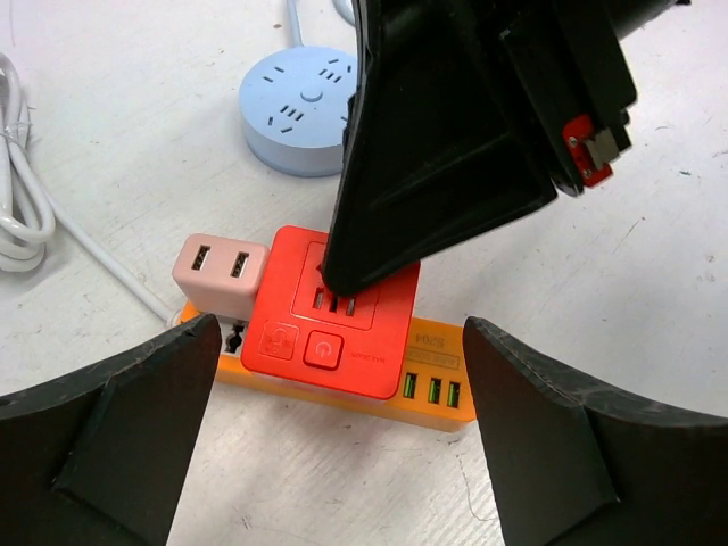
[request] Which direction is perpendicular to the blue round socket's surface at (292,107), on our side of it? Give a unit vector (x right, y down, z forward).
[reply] (0.06, -0.45, -0.89)
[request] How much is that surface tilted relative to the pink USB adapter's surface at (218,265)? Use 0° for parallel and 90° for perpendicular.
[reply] 5 degrees
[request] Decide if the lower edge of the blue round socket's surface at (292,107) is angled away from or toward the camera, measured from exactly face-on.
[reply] Toward the camera
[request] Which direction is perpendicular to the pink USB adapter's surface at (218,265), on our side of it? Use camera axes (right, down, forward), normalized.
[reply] (-0.02, -0.46, -0.89)
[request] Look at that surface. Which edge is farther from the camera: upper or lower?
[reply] The upper edge
